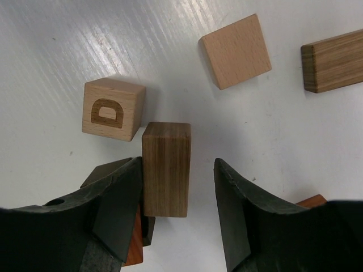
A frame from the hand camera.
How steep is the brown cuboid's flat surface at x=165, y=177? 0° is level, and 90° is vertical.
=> 2 deg
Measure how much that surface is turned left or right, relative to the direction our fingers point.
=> 0 deg
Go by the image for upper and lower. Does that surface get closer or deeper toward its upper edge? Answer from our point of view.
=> closer
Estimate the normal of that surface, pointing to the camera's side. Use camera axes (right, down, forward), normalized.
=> [-0.03, 0.38, -0.93]
